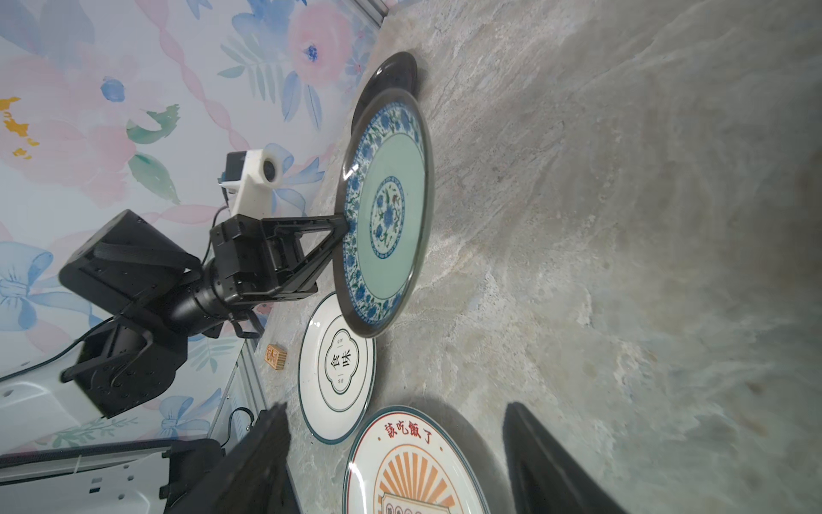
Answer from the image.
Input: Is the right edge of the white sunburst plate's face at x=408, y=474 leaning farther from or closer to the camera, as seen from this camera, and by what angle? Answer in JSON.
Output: {"direction": "closer", "degrees": 42}
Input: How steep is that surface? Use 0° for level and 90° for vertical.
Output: 4°
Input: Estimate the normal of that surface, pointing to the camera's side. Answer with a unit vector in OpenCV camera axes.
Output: (-0.64, -0.20, -0.74)
